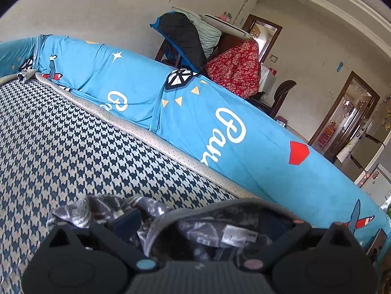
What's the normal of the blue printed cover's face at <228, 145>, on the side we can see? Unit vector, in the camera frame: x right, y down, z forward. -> (-0.18, 0.11, -0.98)
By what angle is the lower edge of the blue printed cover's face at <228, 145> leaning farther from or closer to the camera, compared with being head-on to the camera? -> 6° farther from the camera
